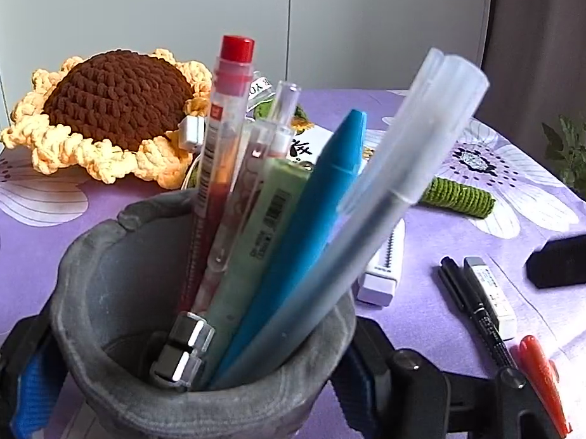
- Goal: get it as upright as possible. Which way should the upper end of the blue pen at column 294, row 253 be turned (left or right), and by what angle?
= Turn it 19 degrees left
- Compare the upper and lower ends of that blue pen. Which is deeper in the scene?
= The lower end
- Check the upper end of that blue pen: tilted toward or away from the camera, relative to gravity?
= Away from the camera
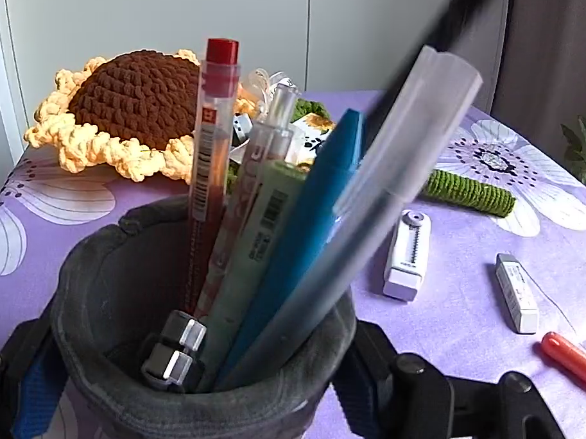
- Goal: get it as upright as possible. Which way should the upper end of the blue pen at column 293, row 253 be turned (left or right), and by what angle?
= Turn it 20 degrees left
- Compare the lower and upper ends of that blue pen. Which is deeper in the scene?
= The lower end
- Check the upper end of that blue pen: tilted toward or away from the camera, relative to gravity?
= Away from the camera
